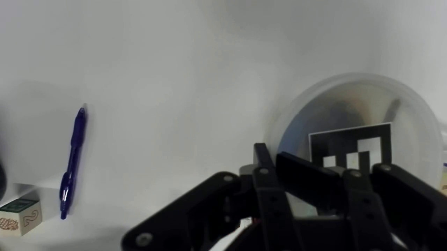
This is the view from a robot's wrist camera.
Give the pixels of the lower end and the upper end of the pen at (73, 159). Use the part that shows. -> (61, 219) and (84, 103)
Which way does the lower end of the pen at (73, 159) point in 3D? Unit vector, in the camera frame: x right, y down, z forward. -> (-0.30, 0.93, 0.22)
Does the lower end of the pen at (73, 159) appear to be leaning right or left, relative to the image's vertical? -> Left.
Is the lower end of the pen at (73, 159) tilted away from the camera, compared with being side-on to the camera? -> Yes.
